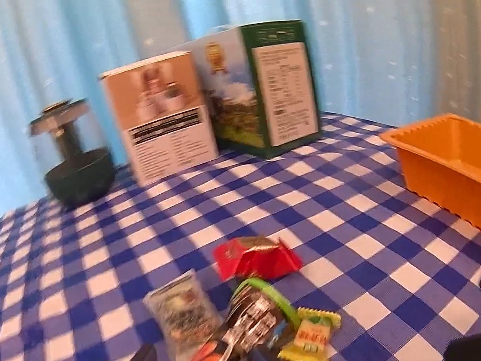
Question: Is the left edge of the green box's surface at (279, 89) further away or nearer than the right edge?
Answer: nearer

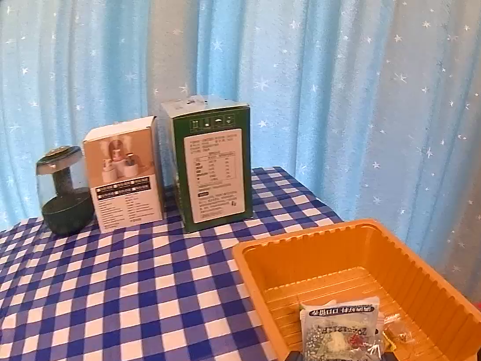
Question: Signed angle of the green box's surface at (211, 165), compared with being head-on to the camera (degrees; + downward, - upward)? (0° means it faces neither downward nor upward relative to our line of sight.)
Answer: 16

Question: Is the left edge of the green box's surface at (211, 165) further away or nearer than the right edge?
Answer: nearer

